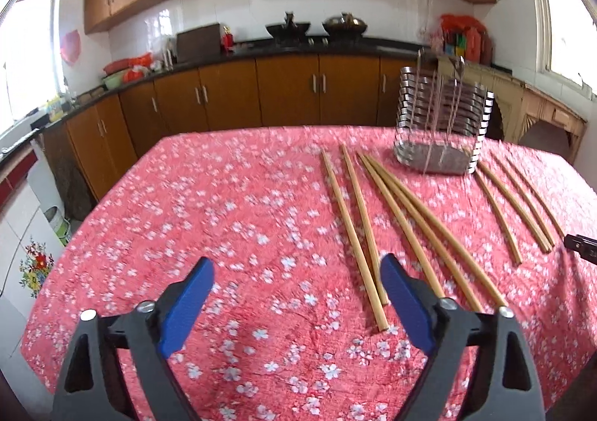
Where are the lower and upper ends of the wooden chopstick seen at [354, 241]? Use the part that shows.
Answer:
[383, 330] and [321, 151]
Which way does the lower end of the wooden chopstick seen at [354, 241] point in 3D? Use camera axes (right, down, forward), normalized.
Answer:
(0.09, 0.65, -0.76)
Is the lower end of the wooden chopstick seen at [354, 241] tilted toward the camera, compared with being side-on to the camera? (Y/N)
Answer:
Y
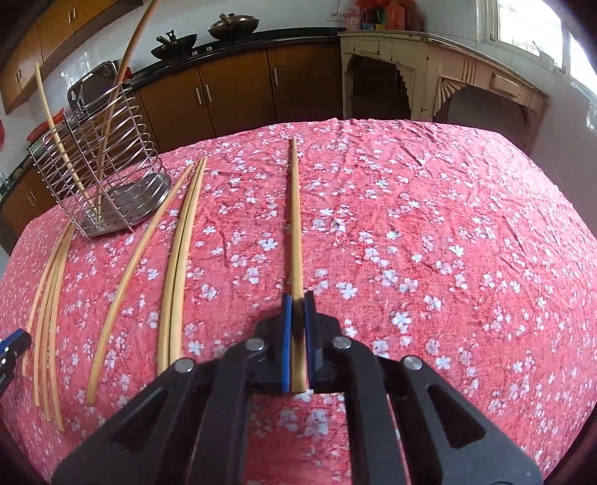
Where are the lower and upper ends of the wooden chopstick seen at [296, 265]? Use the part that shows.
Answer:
[299, 392] and [294, 137]
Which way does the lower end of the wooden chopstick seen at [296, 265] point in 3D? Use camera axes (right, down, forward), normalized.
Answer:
(0.02, 0.76, -0.65)
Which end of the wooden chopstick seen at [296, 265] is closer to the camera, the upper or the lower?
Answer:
Lower
